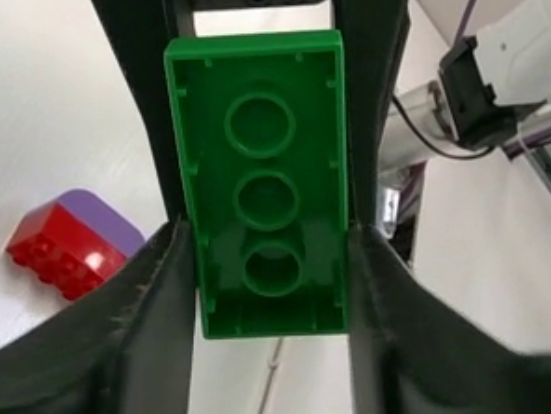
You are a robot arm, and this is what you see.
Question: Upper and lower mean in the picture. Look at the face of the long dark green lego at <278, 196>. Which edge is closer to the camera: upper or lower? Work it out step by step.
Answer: Normal (right, down, forward): [-0.02, 0.46, -0.89]
Result: upper

